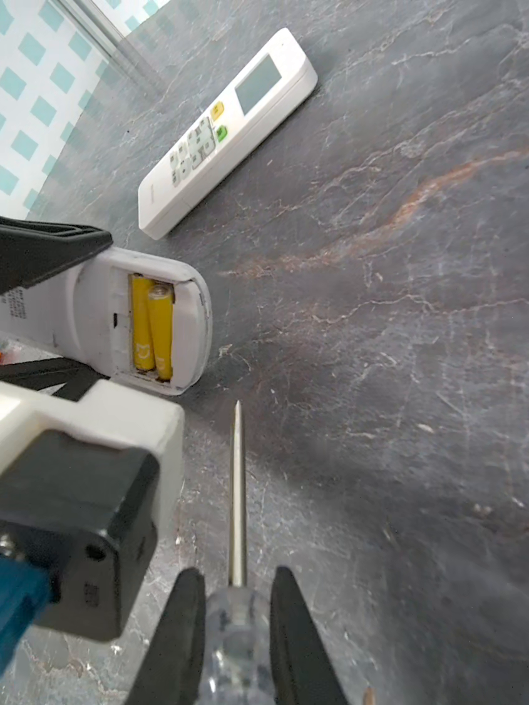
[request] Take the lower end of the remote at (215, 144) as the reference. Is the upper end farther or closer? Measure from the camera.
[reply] Closer
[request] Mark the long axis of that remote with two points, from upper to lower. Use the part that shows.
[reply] (303, 52) and (137, 225)
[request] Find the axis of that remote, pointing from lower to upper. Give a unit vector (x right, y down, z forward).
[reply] x=0.77, y=-0.51, z=-0.37
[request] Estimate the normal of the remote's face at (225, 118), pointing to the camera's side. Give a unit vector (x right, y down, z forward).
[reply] x=-0.60, y=-0.40, z=-0.70
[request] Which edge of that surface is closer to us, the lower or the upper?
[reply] The lower edge
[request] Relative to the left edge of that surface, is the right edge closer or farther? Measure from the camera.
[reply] Closer
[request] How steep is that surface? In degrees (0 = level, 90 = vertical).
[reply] 1°
